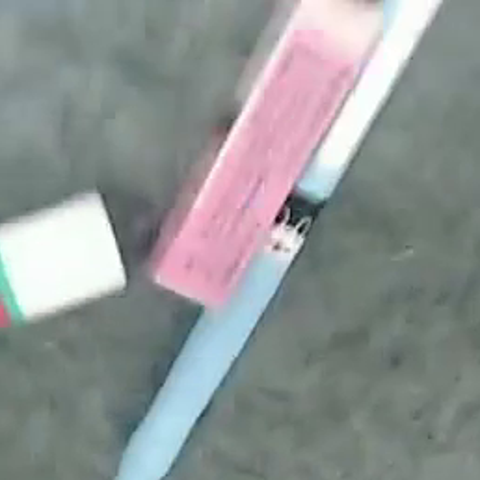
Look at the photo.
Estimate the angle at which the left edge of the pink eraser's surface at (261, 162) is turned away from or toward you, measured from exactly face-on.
6 degrees toward me
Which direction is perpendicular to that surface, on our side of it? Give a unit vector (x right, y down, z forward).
[0.08, 0.01, -1.00]
